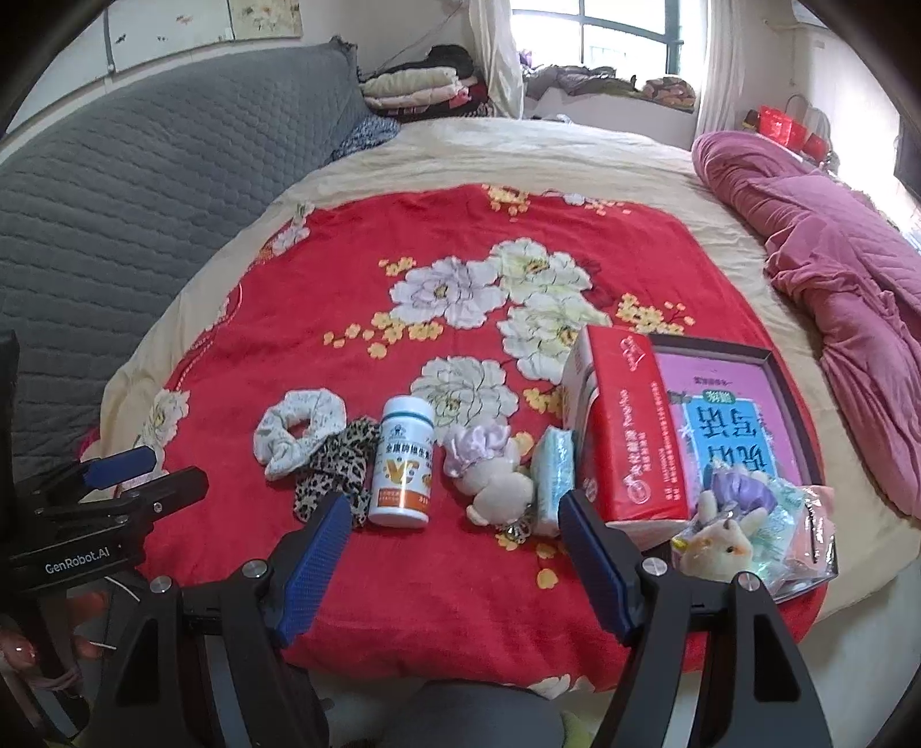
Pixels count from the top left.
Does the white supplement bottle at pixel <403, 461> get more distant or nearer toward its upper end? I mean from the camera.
more distant
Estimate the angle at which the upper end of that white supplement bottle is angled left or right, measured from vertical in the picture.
right by 5 deg
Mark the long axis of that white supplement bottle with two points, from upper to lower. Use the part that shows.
<409, 395> and <398, 527>
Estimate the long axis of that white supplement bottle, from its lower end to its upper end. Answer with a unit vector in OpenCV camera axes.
[0.00, -0.79, 0.62]
